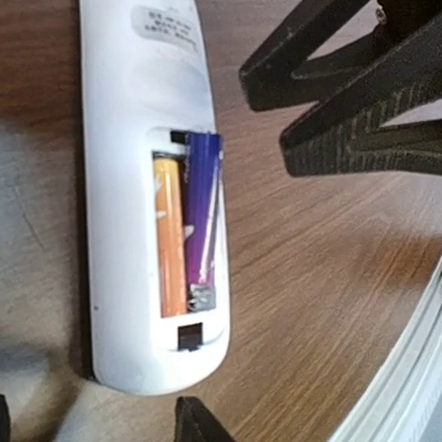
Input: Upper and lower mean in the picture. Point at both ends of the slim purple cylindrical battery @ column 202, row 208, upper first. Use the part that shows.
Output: column 204, row 133 and column 197, row 283
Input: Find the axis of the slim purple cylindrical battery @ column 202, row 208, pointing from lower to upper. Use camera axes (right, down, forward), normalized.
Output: [0.05, -1.00, 0.03]
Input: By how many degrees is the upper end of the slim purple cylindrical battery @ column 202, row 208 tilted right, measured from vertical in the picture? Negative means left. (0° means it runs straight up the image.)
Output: 3
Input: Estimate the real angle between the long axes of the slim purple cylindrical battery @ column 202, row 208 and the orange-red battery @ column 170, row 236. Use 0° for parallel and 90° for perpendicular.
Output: 7 degrees
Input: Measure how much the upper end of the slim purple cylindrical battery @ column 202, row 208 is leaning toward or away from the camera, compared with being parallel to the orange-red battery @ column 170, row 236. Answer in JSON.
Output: {"direction": "toward", "degrees": 4}
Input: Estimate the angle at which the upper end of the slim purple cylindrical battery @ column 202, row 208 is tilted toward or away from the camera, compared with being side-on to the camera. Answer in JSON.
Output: {"direction": "away", "degrees": 3}
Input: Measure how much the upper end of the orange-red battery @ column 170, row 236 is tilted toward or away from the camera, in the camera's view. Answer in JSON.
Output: {"direction": "away", "degrees": 3}
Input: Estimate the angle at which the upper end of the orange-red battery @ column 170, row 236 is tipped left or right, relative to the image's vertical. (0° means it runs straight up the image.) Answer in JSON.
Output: {"direction": "left", "degrees": 3}
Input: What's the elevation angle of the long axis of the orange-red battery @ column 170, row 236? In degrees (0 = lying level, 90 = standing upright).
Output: 0 degrees
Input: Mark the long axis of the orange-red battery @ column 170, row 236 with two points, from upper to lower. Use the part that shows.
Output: column 165, row 156 and column 173, row 316
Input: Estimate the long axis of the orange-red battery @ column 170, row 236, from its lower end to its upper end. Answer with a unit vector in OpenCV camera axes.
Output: [-0.07, -0.99, 0.09]
